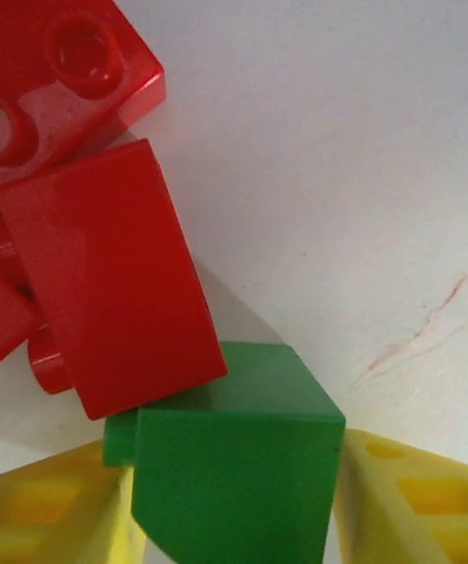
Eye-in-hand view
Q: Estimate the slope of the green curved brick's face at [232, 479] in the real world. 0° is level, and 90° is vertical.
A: 3°
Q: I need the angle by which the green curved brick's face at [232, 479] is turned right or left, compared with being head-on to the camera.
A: Right by 6°
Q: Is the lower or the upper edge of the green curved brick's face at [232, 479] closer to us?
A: Upper
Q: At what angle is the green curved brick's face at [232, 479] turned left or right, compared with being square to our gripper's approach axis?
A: Right by 6°
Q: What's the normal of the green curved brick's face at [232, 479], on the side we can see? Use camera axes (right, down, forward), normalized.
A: x=0.09, y=0.22, z=-0.97
